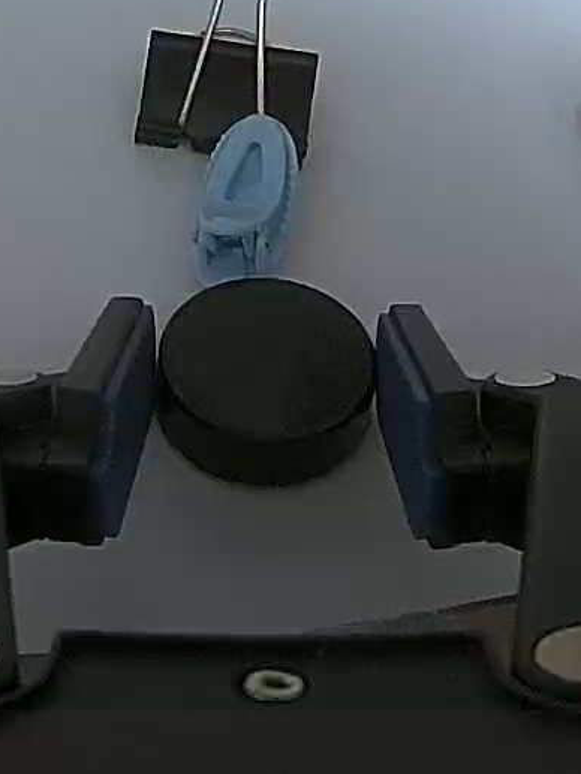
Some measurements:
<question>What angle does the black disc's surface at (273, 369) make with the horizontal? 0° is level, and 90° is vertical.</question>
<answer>9 degrees</answer>
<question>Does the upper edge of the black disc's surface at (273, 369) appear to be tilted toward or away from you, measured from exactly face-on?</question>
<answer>away</answer>
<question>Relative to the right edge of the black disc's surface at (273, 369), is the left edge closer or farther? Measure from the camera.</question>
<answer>closer</answer>
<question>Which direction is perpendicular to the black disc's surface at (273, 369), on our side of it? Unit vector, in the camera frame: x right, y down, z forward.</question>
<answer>(0.14, -0.43, -0.89)</answer>
